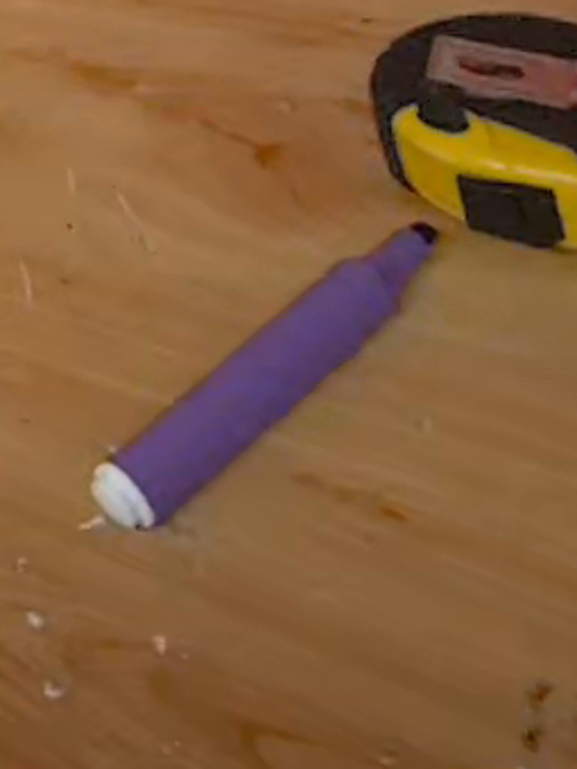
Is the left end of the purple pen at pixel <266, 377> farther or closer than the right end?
closer
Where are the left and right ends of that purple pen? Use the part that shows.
<107, 518> and <433, 228>
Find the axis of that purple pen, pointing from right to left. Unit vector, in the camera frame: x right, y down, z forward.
(-0.62, 0.61, -0.49)
